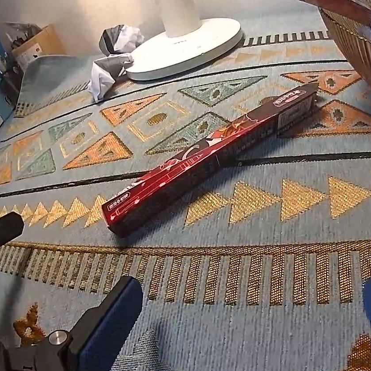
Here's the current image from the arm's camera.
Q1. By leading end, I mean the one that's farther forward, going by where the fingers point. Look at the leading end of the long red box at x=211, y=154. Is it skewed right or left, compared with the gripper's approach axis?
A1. Right.

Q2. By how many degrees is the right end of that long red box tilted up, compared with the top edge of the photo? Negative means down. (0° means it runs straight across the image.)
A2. 32

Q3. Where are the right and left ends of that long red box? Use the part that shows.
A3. x=321, y=90 and x=106, y=225

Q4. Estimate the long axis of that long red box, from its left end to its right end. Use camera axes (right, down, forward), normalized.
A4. (0.83, -0.55, 0.05)

